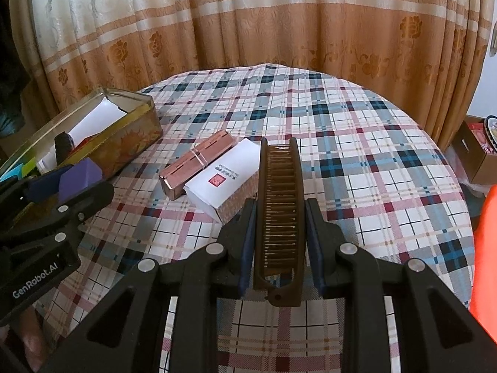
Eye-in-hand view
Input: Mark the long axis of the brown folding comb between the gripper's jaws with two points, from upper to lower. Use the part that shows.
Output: 280,138 and 281,307
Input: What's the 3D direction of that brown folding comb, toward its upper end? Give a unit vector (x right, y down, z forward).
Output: [0.08, -0.84, 0.53]
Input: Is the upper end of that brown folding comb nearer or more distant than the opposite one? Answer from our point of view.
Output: more distant
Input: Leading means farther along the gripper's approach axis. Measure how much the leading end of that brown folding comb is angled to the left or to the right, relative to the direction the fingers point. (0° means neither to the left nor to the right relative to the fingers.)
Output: 0°
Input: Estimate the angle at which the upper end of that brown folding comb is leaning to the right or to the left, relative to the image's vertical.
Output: 0°
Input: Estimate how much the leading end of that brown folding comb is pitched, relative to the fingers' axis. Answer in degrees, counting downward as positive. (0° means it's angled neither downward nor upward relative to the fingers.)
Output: -33
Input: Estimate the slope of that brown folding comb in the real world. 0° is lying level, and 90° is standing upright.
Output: 9°
